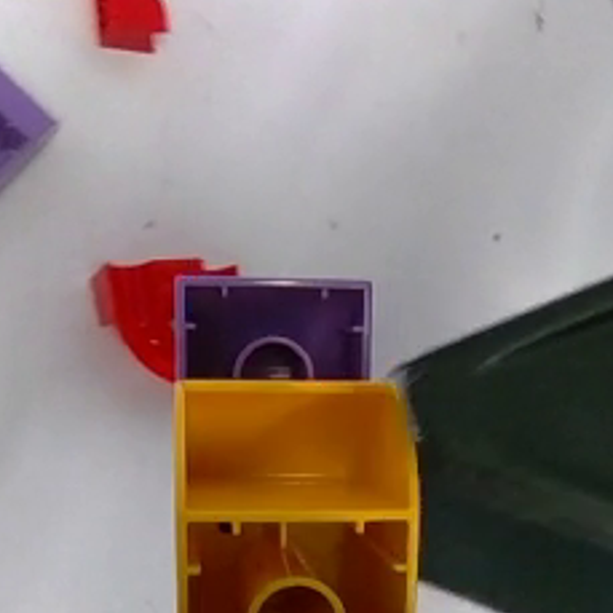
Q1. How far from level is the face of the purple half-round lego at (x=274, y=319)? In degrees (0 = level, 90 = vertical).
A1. 28 deg

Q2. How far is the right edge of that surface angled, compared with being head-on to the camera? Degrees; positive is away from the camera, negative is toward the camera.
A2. 4

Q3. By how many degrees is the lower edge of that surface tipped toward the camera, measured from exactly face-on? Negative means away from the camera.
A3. -6

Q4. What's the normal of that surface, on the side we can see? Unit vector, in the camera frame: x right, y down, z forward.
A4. [0.11, 0.08, -0.99]

